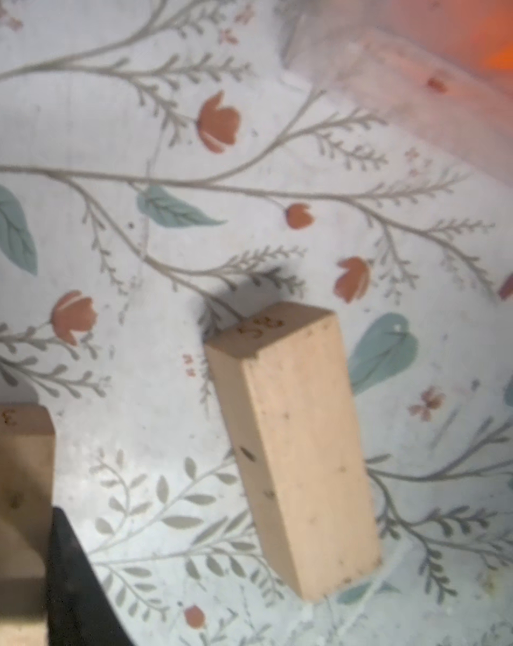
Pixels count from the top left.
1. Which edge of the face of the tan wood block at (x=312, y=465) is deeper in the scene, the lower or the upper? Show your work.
Normal (right, down, forward): (0.66, 0.22, -0.72)
Result: lower
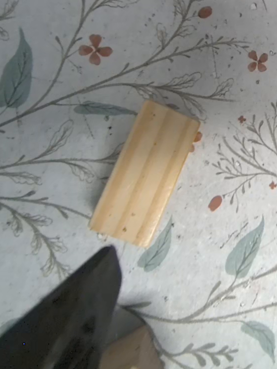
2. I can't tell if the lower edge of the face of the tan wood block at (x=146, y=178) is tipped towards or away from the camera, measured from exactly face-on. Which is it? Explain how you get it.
Normal (right, down, forward): (-0.13, 0.21, -0.97)
Result: away
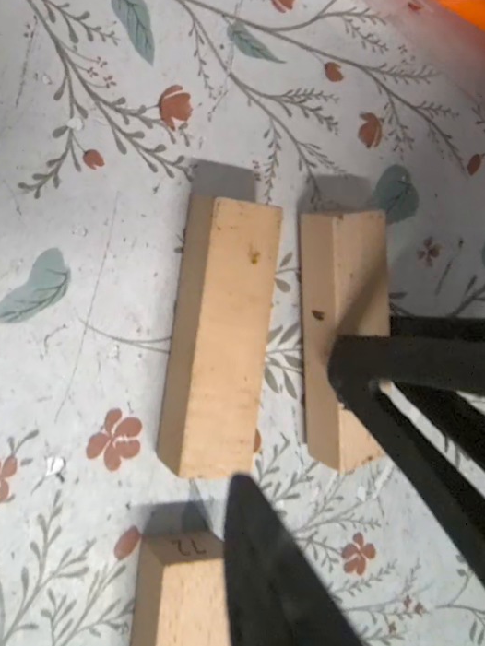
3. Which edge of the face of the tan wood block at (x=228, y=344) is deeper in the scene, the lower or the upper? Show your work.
Normal (right, down, forward): (0.57, 0.21, -0.80)
Result: lower
